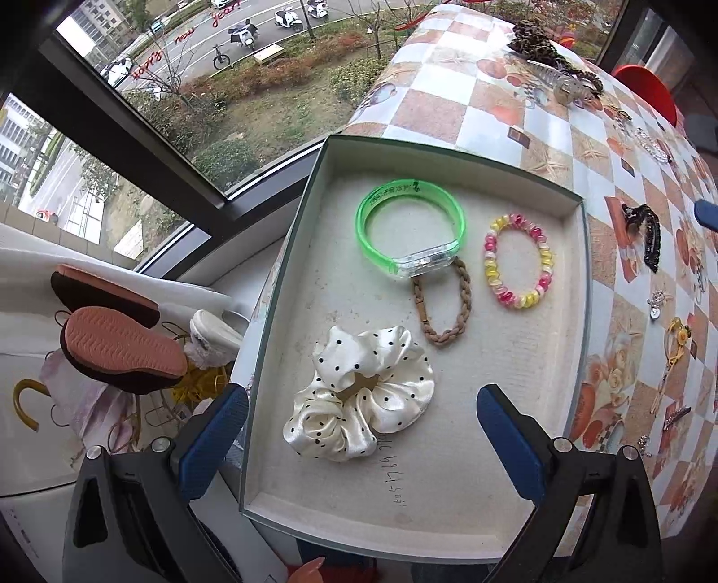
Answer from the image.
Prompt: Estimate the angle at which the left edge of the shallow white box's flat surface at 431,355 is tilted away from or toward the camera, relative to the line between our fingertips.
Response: away by 6°

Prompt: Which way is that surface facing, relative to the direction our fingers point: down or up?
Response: up

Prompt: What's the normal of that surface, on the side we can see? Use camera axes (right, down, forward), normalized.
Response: x=-0.11, y=-0.20, z=-0.97

